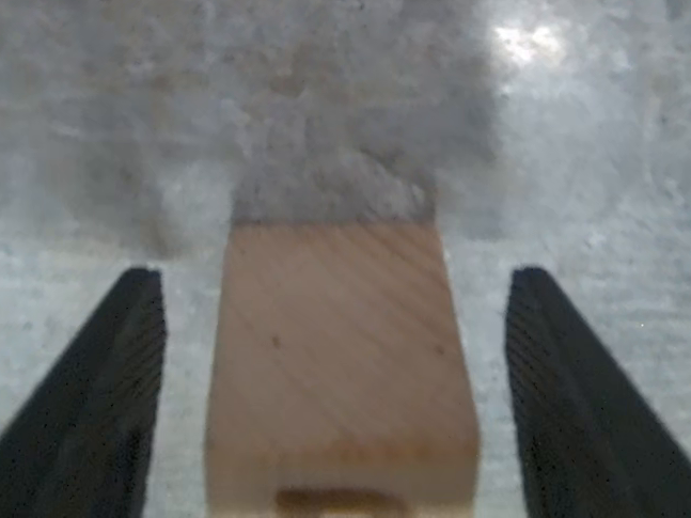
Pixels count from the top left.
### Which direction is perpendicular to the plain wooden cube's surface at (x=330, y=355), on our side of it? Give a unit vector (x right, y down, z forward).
x=0.04, y=-0.65, z=-0.76

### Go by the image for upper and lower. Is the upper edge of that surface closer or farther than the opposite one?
Farther.

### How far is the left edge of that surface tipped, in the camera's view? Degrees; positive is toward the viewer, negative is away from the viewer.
2

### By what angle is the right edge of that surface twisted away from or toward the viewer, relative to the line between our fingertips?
Away from the viewer by 2°.

